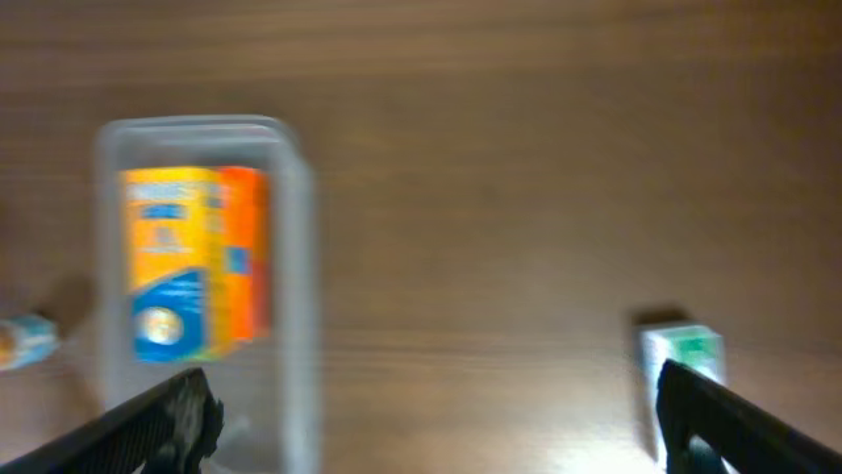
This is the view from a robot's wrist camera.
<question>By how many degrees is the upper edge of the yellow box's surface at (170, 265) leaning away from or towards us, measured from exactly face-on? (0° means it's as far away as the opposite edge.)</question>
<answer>4° towards</answer>
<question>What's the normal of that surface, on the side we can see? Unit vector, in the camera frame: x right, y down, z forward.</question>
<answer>x=0.01, y=0.00, z=-1.00</answer>
